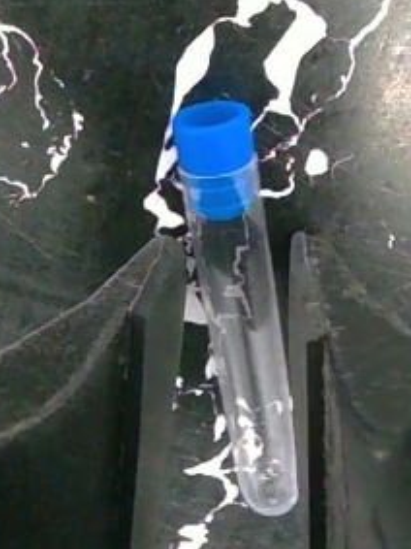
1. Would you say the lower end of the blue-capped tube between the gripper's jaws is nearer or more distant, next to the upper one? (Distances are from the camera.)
More distant.
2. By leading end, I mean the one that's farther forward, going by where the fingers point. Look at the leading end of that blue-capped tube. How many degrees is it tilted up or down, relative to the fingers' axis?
Up by 68°.
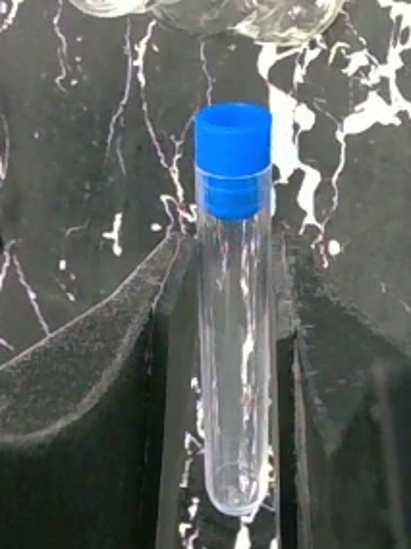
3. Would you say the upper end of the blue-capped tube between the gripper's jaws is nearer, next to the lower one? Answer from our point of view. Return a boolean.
True
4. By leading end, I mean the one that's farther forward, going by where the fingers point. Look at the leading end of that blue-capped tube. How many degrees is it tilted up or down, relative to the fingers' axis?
Up by 63°.
